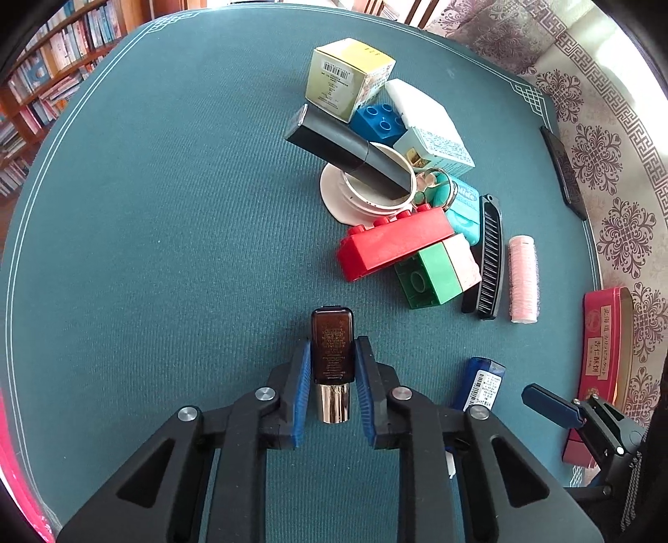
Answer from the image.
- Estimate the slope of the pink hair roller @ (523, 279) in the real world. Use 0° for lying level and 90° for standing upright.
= 1°.
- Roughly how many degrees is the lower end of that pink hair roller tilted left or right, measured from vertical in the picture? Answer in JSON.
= {"direction": "right", "degrees": 4}
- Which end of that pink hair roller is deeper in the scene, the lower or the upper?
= The upper end.
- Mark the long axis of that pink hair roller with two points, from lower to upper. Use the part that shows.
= (524, 323) and (518, 235)
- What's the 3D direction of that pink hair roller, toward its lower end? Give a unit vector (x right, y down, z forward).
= [-0.11, 0.96, -0.26]
